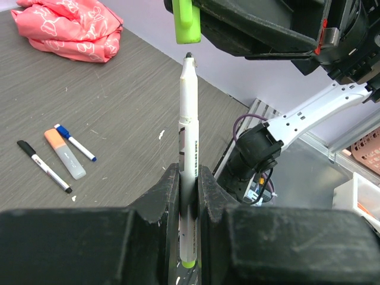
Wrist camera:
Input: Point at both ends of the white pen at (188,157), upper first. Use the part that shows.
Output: (189,53) and (187,268)
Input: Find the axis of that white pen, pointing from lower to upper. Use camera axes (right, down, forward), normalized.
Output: x=0.01, y=-0.96, z=-0.29
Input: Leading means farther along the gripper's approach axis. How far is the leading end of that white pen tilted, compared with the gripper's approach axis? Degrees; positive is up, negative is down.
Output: 56
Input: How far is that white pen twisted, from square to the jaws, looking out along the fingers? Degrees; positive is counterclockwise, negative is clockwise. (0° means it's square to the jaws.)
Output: 0
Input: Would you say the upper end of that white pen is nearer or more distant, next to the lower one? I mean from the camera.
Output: Nearer
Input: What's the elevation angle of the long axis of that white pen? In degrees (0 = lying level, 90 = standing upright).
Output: 49 degrees
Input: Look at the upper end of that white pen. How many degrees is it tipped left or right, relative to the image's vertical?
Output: 0 degrees
